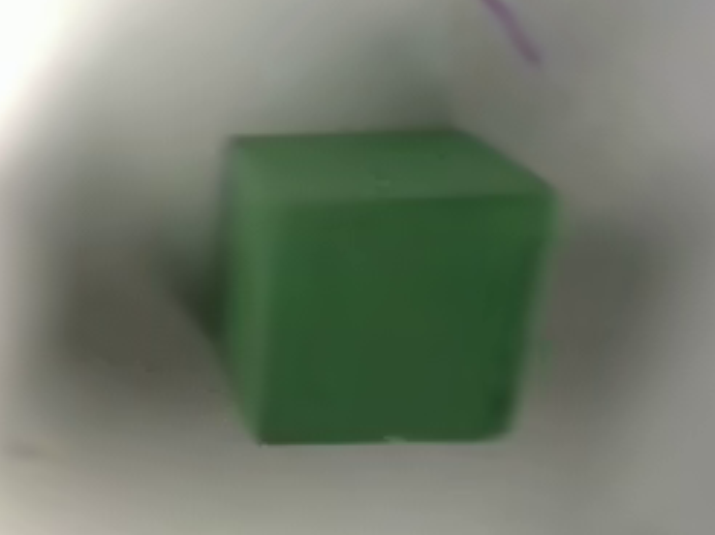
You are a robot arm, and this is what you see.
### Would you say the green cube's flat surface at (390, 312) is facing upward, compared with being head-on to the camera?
no

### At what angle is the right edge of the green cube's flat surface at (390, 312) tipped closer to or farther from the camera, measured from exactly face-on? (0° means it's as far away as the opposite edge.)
farther from the camera by 18°

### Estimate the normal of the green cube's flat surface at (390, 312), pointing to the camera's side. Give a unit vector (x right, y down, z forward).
(0.26, 0.32, -0.91)

